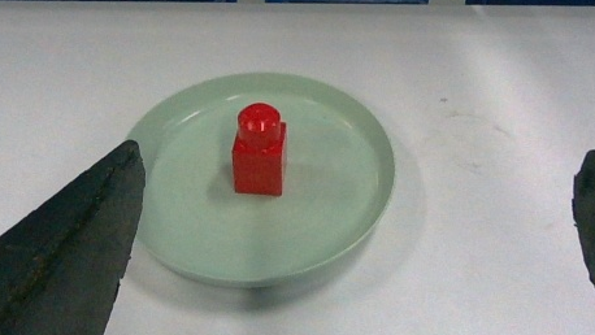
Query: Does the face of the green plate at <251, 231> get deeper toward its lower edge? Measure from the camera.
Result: No.
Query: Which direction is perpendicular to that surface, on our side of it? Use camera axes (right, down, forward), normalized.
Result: x=0.02, y=-0.70, z=-0.72
